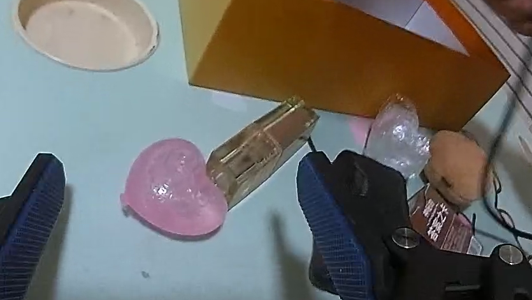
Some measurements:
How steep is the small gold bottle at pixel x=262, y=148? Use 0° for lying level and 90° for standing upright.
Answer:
4 degrees
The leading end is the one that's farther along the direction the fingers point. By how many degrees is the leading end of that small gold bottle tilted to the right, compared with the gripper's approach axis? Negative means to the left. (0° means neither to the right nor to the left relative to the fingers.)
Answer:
45
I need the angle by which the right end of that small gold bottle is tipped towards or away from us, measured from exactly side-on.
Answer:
45 degrees away from us
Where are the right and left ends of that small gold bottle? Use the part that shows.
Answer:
x=310, y=106 and x=213, y=188
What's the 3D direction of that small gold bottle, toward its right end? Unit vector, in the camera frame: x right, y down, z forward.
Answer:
[0.54, -0.47, 0.69]
